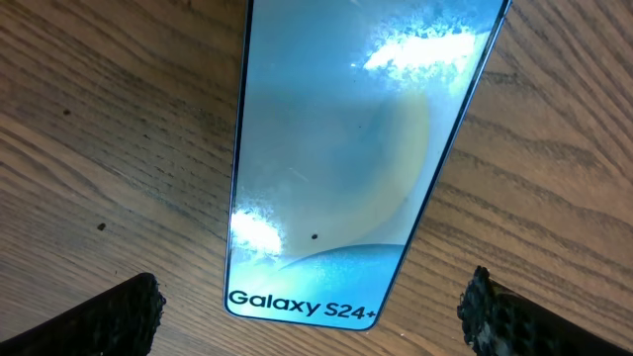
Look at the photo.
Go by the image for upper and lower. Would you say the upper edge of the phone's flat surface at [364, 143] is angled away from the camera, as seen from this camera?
no

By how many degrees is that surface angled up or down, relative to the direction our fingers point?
down by 3°

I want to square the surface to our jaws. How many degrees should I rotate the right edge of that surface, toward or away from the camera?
turn it toward the camera by 3°

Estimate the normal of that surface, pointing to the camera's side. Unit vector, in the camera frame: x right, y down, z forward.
(0.05, 0.48, -0.88)

